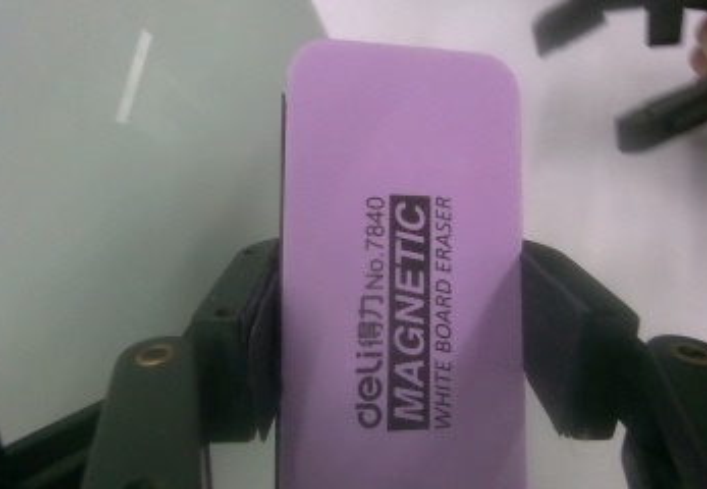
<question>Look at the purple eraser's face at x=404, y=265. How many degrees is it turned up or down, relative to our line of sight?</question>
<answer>4° up</answer>
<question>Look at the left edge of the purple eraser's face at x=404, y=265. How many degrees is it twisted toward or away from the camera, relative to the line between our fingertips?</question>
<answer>6° toward</answer>
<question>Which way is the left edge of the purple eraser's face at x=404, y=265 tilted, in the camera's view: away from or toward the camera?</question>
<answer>Toward</answer>
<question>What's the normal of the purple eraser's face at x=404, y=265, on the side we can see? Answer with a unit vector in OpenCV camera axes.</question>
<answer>[0.11, -0.12, -0.99]</answer>
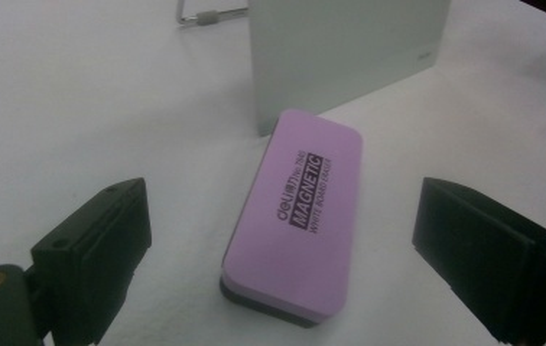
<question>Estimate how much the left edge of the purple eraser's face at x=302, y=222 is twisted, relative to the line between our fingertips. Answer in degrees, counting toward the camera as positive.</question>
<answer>9</answer>
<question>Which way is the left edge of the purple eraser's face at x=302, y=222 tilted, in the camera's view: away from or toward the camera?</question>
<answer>Toward</answer>
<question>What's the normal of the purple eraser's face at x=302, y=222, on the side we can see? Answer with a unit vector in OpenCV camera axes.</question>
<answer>[0.21, -0.60, -0.77]</answer>
